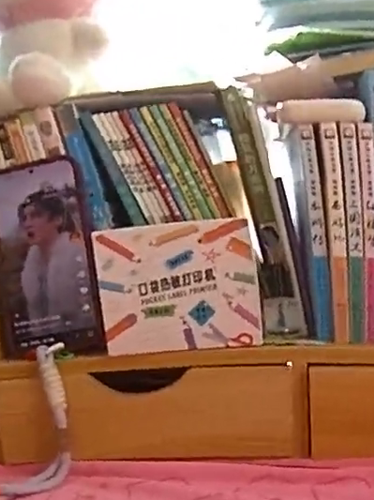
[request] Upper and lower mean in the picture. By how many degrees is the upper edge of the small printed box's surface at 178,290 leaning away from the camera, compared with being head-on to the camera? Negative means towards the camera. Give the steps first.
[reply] Normal (right, down, forward): [-0.04, -0.01, -1.00]
Result: -3
